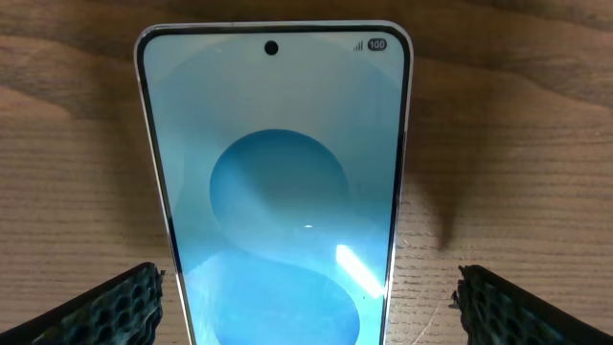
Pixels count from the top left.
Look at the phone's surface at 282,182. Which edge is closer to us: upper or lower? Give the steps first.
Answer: Normal (right, down, forward): [-0.02, 0.33, -0.94]
Result: Upper.
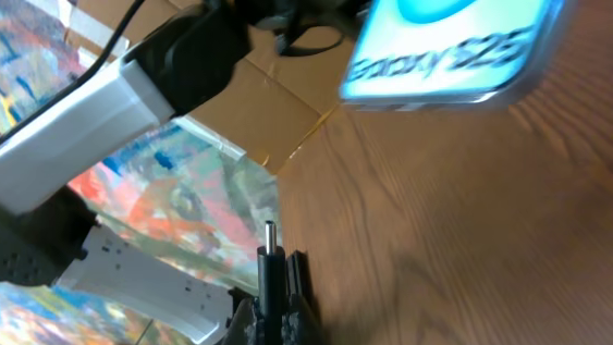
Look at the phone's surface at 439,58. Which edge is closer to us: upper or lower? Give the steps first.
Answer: Normal (right, down, forward): [-0.78, -0.32, -0.54]
Result: Lower.
